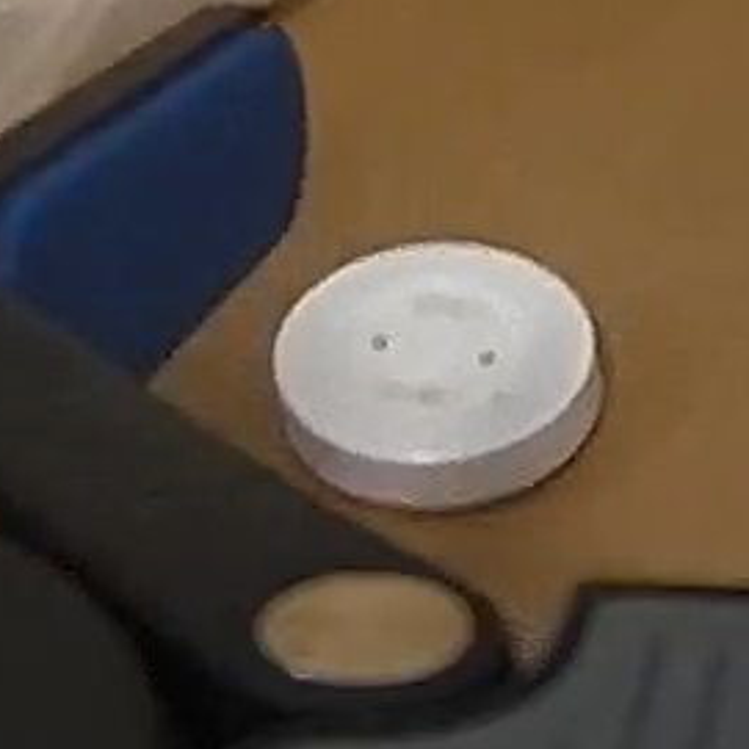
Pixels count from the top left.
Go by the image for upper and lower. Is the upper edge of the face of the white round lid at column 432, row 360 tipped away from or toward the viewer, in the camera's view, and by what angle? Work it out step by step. Normal (right, down, forward): [-0.15, -0.65, -0.74]
Result: Away by 42°.
